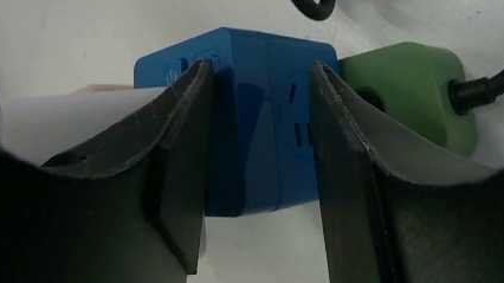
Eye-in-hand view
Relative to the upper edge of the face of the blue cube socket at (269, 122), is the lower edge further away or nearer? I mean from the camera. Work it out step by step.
Normal (right, down, forward): [0.67, -0.09, -0.74]
Result: nearer
